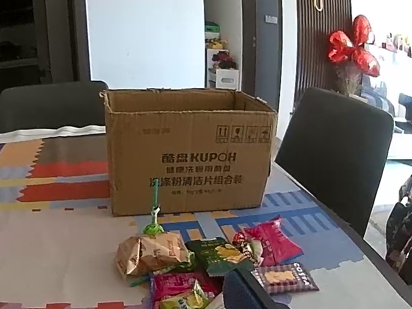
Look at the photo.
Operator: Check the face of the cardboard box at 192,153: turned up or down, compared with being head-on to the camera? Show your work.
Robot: Normal (right, down, forward): [0.29, 0.41, -0.87]
Result: down
